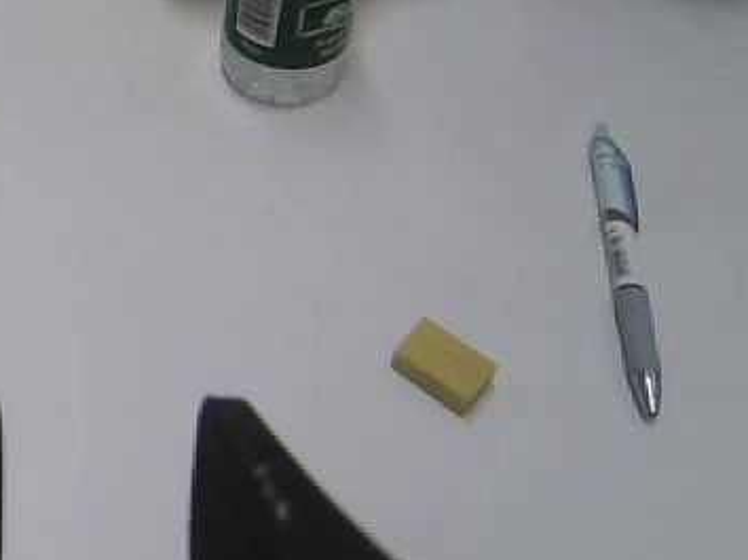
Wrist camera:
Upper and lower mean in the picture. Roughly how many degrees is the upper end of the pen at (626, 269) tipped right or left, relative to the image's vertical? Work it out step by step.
Ends: upper (603, 124); lower (650, 419)
Result: 9 degrees left.
